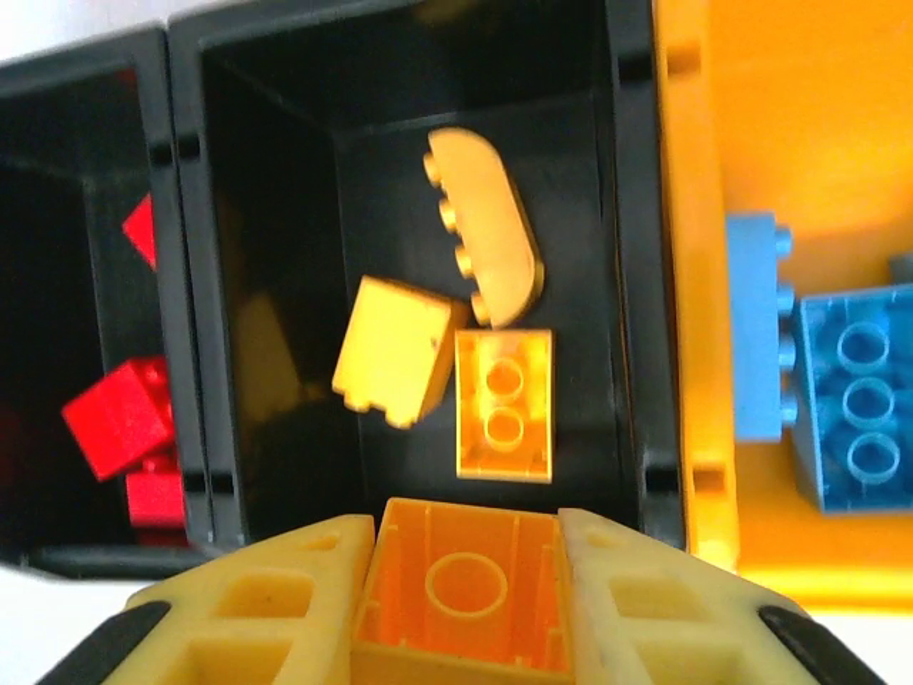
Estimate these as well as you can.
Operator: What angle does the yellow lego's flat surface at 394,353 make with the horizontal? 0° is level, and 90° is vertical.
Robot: 0 degrees
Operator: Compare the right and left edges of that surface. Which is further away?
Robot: left
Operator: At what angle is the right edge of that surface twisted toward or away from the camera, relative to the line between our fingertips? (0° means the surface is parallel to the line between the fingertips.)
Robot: toward by 13 degrees
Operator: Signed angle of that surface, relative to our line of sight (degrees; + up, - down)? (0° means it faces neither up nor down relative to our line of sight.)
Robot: -5
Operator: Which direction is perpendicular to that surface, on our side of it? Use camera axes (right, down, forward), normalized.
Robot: [-0.24, 0.07, -0.97]
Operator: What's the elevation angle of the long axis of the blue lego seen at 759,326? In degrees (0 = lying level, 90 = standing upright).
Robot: 2 degrees
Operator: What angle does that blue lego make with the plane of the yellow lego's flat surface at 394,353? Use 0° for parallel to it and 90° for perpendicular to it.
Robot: 1 degree
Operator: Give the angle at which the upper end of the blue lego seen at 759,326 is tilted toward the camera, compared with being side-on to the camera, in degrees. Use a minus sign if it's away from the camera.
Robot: 2
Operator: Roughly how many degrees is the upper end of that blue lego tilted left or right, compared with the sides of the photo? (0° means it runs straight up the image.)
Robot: left by 3 degrees
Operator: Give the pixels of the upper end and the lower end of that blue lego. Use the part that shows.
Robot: 753,212 and 765,441
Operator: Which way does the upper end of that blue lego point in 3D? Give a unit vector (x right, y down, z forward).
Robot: [-0.07, -1.00, -0.03]
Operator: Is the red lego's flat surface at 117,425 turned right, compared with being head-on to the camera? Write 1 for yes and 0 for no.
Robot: 0
